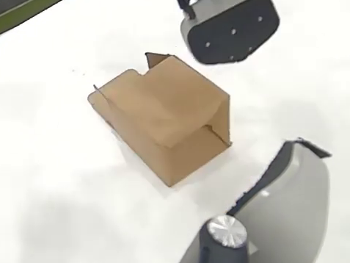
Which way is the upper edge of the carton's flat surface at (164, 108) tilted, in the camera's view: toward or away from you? away
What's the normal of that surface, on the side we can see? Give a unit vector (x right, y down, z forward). (-0.15, -0.51, -0.85)
